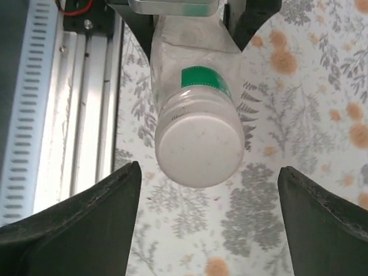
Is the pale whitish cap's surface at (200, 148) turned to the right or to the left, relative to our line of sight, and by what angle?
to the right by 5 degrees

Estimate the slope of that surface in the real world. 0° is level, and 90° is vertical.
43 degrees

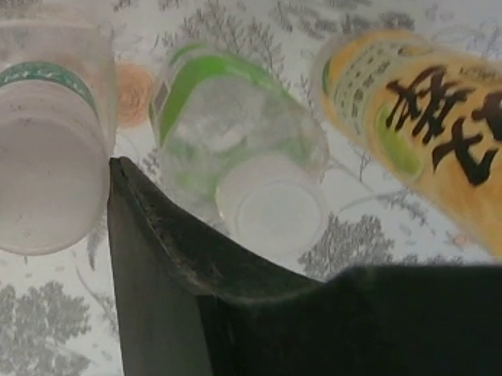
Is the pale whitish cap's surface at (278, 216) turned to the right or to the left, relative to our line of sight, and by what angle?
to the right by 14 degrees

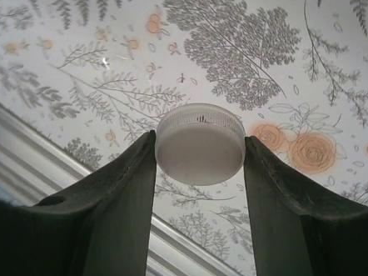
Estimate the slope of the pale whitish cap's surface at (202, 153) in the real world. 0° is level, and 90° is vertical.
21 degrees

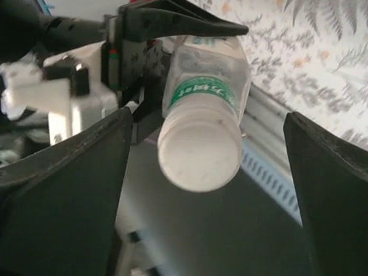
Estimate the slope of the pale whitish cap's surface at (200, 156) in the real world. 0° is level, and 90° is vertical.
51 degrees

